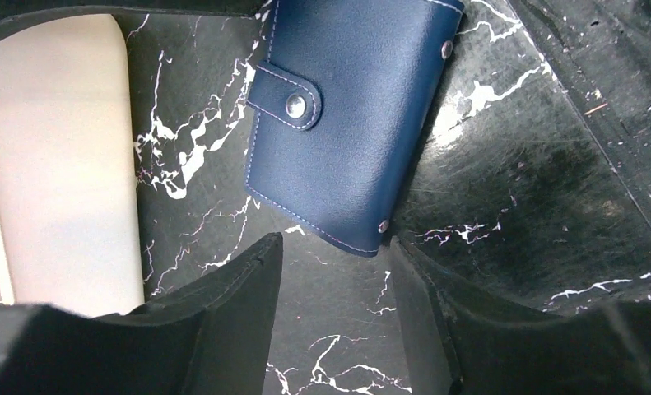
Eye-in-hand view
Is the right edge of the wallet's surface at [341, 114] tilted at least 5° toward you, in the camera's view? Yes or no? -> yes
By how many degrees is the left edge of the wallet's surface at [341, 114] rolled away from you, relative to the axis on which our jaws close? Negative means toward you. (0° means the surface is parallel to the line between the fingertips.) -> 28
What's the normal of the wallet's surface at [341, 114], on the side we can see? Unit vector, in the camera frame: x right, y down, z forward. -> (-0.50, 0.20, -0.84)
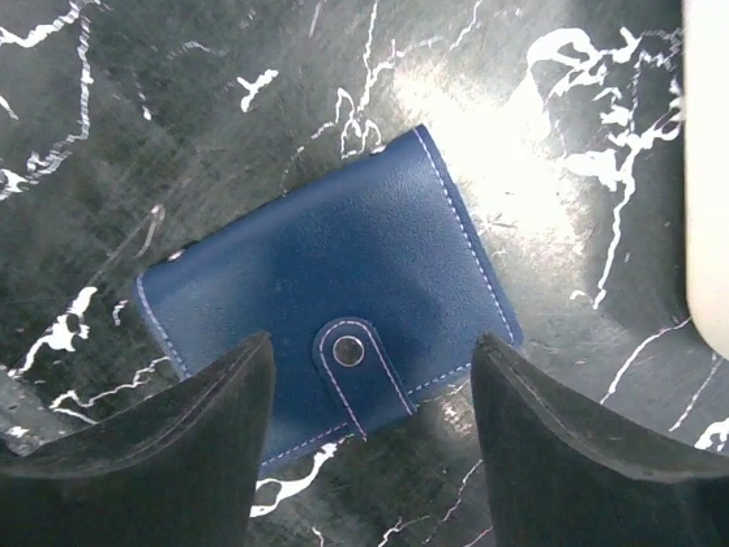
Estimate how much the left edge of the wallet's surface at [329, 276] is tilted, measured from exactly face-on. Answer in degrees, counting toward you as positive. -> -4
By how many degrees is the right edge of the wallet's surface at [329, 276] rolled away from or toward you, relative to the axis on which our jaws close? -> 0°
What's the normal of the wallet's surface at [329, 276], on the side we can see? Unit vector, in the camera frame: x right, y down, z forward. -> (-0.01, 0.16, -0.99)
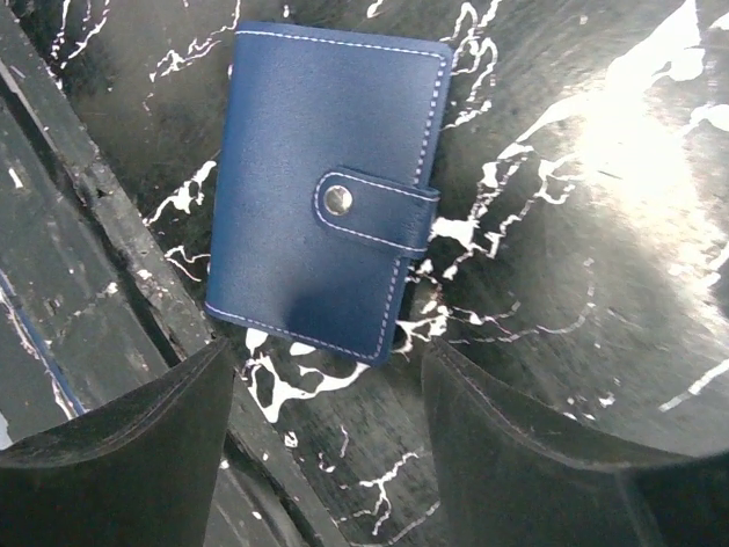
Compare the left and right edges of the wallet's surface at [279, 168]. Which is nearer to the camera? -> the right edge
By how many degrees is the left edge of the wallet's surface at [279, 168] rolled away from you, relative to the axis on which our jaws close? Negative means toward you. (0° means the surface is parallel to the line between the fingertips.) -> 22
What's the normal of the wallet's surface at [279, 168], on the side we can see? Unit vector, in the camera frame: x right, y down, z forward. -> (-0.30, 0.14, -0.94)
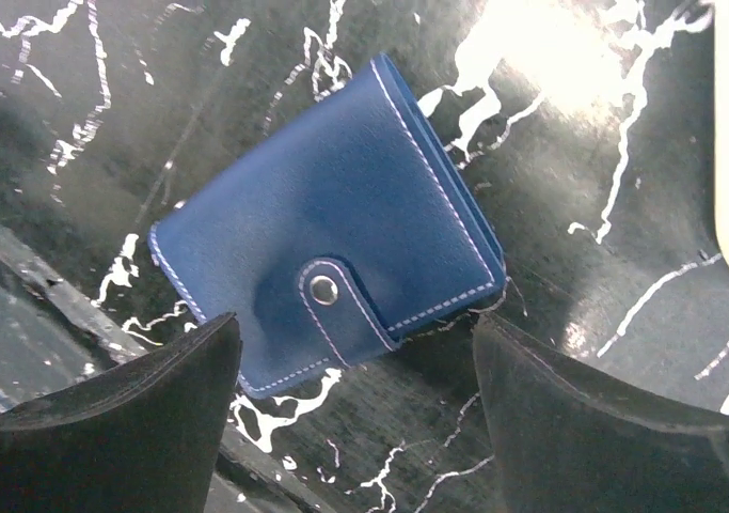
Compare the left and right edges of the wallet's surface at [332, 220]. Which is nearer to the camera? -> the right edge
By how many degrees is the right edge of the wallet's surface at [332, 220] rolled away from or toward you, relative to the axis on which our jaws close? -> 15° toward me
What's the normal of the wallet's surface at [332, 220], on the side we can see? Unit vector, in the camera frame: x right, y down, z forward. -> (-0.25, 0.28, -0.93)
